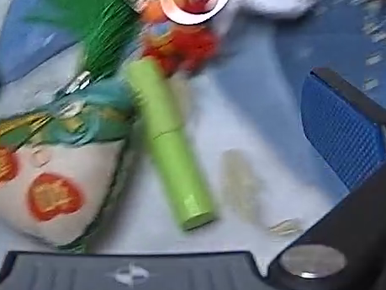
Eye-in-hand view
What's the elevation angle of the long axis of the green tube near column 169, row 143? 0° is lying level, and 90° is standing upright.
3 deg.
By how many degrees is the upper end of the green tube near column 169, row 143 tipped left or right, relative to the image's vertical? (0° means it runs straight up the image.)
20 deg left.
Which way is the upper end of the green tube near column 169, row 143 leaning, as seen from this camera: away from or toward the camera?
Away.
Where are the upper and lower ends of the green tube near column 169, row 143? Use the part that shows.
column 139, row 58 and column 199, row 226
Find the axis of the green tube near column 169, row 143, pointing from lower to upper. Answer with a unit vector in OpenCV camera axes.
(-0.33, -0.88, 0.35)
